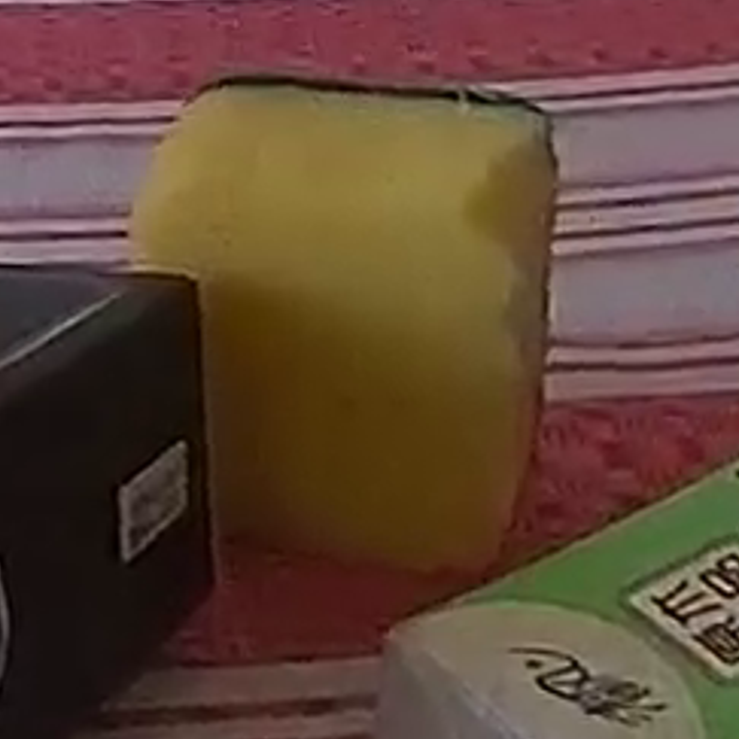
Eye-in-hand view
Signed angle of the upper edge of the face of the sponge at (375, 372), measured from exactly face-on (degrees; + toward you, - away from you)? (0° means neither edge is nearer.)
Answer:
34
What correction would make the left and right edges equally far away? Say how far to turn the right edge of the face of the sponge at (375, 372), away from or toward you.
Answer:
turn it 3 degrees away from me
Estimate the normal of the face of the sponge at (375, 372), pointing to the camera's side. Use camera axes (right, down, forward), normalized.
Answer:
[-0.05, 0.55, -0.83]
